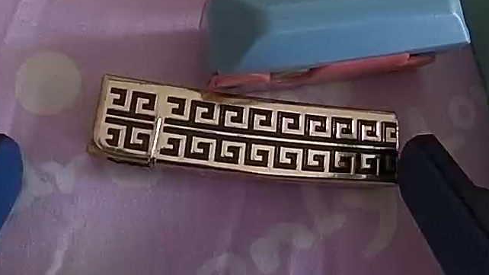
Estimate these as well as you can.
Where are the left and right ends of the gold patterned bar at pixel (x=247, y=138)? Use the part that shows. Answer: (x=93, y=117) and (x=402, y=149)
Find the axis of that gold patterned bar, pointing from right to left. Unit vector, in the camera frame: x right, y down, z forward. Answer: x=-0.98, y=-0.11, z=-0.17
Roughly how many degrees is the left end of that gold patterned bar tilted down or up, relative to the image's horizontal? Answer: 6° up
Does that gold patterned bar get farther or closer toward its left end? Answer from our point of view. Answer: closer
